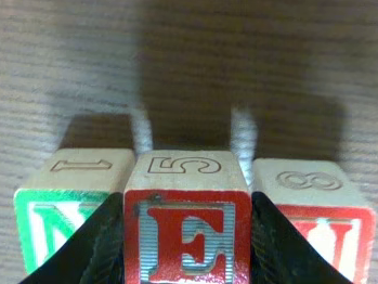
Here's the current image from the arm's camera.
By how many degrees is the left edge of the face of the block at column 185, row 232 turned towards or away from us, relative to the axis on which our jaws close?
2 degrees away from us
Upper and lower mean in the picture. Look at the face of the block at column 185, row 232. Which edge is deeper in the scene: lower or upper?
the lower edge
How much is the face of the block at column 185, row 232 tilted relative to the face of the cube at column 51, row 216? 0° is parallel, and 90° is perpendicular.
9 degrees
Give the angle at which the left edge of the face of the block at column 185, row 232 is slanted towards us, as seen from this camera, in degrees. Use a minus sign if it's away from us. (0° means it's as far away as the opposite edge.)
-1
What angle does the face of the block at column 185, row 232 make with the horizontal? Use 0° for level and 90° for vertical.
10 degrees
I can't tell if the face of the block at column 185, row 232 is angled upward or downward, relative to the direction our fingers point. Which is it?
upward
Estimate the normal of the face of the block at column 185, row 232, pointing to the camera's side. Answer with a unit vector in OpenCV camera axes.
(-0.01, 0.20, -0.98)
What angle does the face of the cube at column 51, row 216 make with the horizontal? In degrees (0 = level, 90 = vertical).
1 degree
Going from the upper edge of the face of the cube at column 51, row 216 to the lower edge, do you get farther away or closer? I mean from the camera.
farther away
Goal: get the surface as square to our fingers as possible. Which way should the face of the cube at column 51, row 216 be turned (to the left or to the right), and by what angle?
turn it 4 degrees to the right
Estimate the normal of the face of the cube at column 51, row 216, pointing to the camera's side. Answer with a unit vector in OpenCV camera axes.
(-0.04, 0.34, -0.94)
